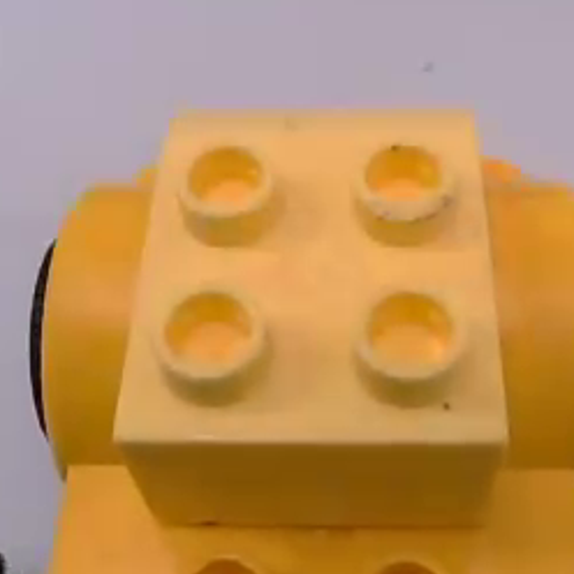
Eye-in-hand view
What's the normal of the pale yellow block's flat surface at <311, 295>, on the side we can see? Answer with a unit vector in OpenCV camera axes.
[-0.07, -0.52, -0.85]
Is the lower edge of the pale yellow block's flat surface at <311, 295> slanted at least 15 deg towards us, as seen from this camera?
yes
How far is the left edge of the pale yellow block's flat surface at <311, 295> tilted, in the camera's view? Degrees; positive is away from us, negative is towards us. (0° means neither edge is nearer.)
3
